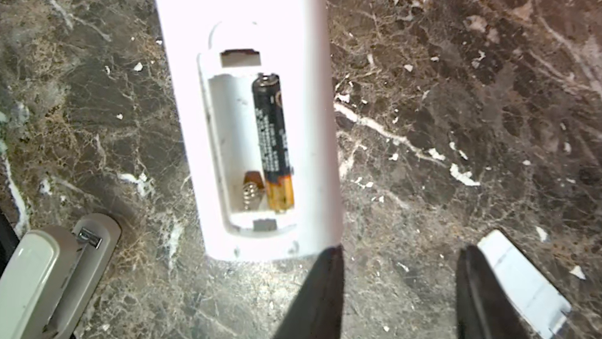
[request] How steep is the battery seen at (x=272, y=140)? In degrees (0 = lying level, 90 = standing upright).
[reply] 32 degrees
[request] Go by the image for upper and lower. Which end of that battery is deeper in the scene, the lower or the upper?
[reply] lower
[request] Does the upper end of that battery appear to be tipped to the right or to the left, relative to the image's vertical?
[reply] left
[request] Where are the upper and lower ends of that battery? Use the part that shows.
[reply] (x=263, y=73) and (x=283, y=211)
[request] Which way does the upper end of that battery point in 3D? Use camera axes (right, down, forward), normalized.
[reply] x=-0.15, y=-0.86, z=-0.49
